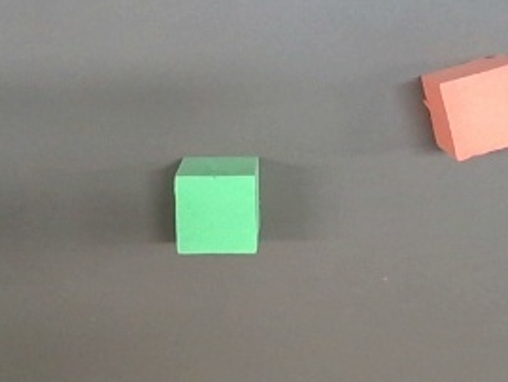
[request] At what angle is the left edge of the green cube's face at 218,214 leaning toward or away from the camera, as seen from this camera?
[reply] 3° away from the camera
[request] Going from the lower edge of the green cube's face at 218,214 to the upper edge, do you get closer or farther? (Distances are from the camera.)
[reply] closer
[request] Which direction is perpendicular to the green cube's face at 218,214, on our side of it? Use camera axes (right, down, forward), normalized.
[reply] x=0.00, y=0.27, z=-0.96
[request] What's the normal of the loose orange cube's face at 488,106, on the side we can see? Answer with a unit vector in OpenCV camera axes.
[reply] x=-0.01, y=0.26, z=-0.97
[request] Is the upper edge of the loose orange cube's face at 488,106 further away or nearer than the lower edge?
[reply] nearer
